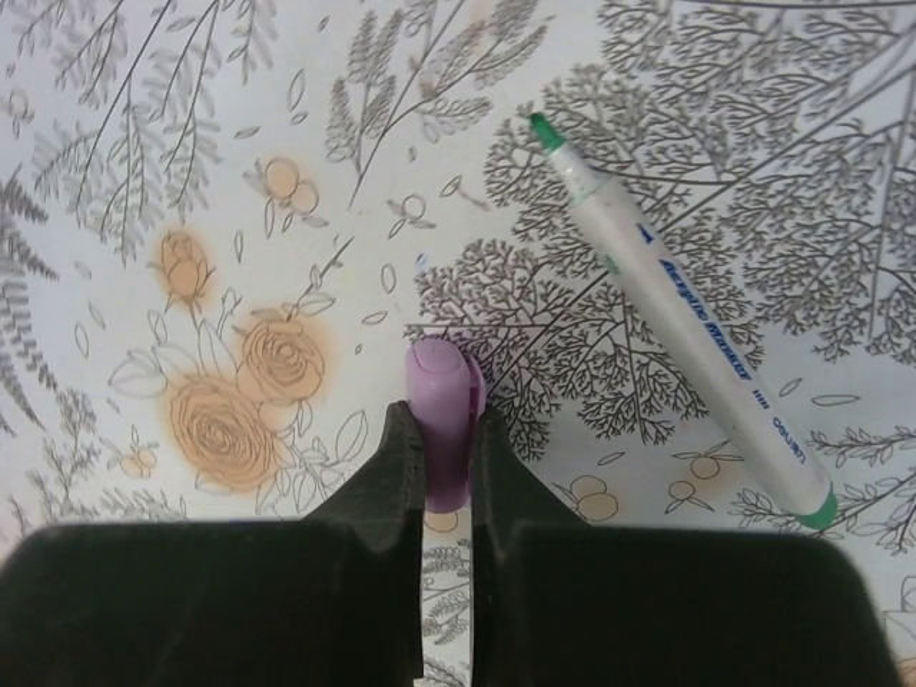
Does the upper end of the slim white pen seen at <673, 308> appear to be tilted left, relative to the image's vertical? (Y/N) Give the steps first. Ends: upper <533, 115>; lower <828, 526>
Result: Y
